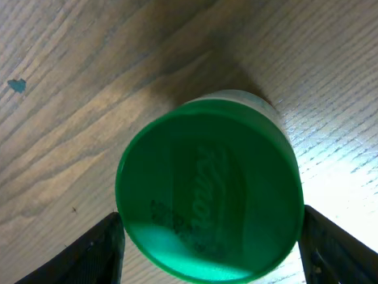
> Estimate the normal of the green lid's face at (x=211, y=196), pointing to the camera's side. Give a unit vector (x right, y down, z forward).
(-0.22, 0.22, -0.95)
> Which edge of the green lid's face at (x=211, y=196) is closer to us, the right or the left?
Right
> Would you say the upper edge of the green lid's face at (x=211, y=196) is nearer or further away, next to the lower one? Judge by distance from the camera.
Nearer
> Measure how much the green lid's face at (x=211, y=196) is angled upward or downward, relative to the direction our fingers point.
13 degrees up
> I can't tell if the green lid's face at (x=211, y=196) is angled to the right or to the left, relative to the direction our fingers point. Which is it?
Left
